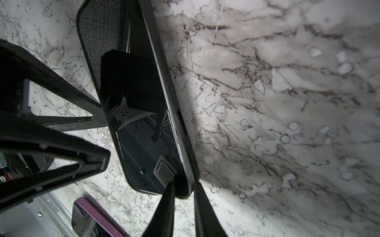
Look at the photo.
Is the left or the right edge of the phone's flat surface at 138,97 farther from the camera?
left

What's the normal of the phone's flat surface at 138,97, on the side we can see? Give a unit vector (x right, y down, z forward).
[-0.34, 0.24, -0.91]

